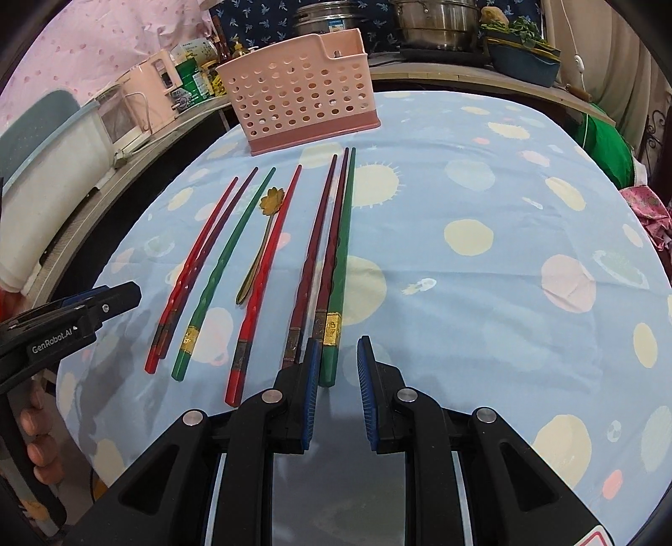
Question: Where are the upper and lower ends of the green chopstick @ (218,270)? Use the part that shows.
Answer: (275,167) and (176,380)

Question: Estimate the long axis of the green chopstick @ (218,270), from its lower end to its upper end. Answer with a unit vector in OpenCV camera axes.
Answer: x=0.14, y=-0.79, z=0.59

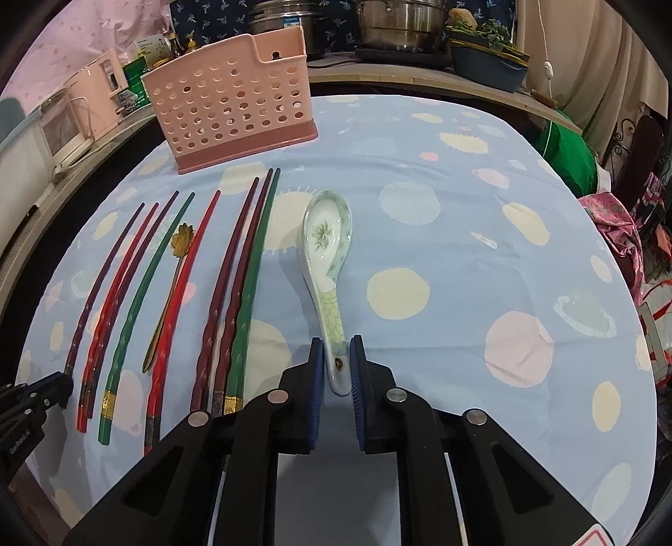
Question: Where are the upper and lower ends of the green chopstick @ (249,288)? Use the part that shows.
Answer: (278,168) and (233,410)

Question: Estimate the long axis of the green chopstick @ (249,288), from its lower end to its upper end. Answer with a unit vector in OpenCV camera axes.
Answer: x=-0.03, y=-0.80, z=0.60

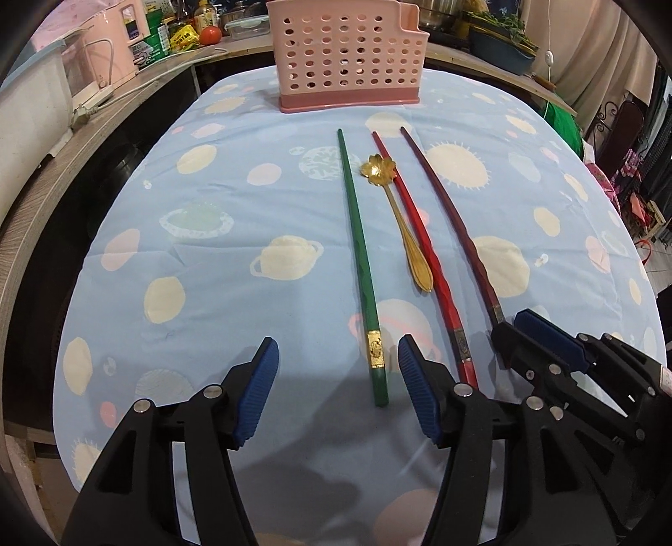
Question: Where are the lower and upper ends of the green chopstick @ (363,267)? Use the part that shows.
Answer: (381,407) and (339,129)

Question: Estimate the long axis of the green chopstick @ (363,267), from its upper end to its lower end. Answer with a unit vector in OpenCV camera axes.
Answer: x=0.08, y=0.87, z=-0.49

